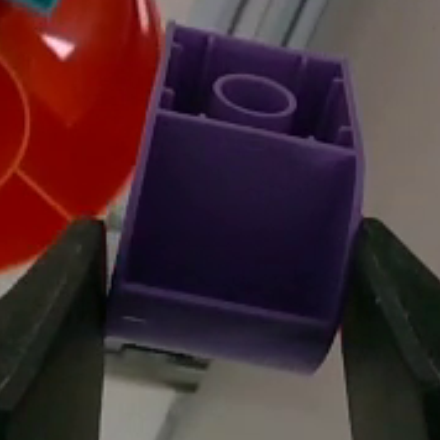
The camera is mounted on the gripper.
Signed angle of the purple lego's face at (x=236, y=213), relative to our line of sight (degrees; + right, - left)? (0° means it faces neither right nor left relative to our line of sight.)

3

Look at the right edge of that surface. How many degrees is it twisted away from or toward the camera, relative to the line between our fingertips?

Away from the camera by 3 degrees

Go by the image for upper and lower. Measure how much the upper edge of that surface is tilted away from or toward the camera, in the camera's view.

Toward the camera by 12 degrees

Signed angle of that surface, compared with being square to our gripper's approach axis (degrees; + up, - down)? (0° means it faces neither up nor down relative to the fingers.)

44

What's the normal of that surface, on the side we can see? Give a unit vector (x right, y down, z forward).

[0.04, 0.21, -0.98]

